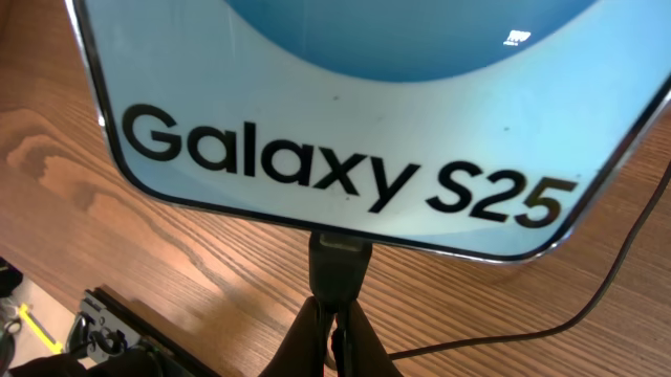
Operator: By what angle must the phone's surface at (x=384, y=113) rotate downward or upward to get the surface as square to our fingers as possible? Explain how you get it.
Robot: Normal (right, down, forward): (-0.12, 0.56, -0.82)
Fingers: (0.00, -0.42, 0.91)
Result: turn it 10 degrees upward
